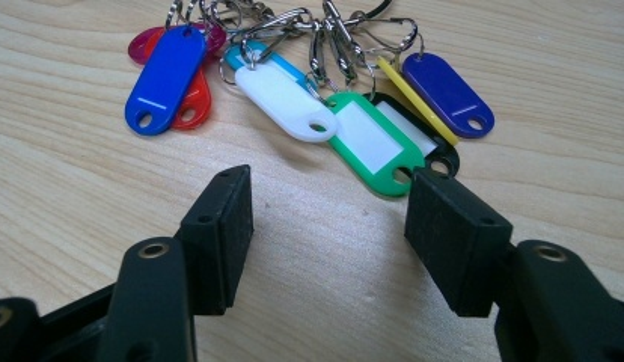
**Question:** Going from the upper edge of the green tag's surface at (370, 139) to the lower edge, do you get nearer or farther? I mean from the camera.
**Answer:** Nearer.

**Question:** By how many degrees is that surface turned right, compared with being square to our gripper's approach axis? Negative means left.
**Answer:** -15

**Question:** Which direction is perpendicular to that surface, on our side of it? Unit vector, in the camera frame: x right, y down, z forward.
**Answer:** (-0.17, -0.32, -0.93)

